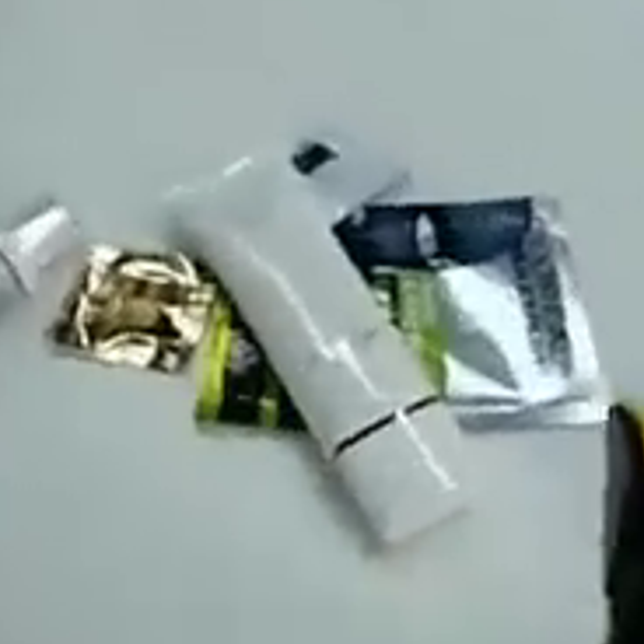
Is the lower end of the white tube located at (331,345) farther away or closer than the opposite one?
closer
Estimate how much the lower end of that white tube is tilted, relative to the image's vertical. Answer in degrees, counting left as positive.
-31
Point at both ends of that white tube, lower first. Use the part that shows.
(440,521) and (223,165)
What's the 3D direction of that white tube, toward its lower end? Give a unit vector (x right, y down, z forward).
x=0.44, y=0.73, z=-0.52
